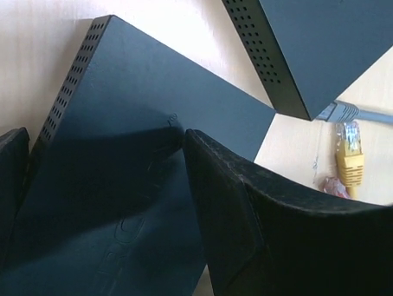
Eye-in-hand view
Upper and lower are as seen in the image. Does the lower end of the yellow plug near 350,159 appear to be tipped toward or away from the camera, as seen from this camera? away from the camera
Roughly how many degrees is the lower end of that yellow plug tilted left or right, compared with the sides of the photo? 1° right
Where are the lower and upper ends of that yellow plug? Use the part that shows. 351,198 and 349,121
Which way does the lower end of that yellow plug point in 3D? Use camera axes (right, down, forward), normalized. x=0.08, y=0.94, z=0.33
